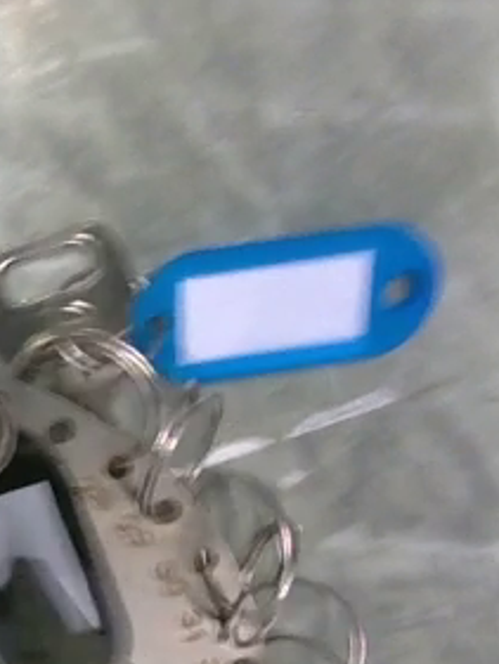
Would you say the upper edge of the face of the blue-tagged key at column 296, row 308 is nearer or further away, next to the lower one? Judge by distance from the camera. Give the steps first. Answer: Normal (right, down, forward): (0.34, 0.18, -0.92)
Result: Nearer
